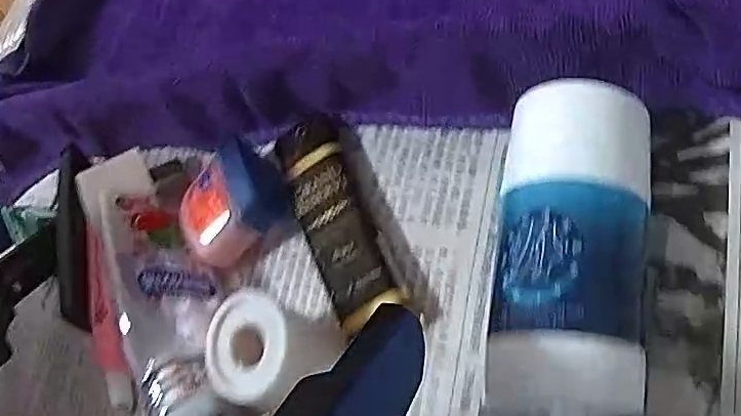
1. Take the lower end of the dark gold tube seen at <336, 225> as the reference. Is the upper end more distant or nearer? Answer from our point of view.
More distant.
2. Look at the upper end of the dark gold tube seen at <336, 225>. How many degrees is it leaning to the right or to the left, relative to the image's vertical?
To the left by 21°.
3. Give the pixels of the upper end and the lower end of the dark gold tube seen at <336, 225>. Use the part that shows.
<299, 124> and <378, 324>
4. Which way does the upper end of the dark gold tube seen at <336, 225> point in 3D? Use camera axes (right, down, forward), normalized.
(-0.34, -0.75, 0.56)
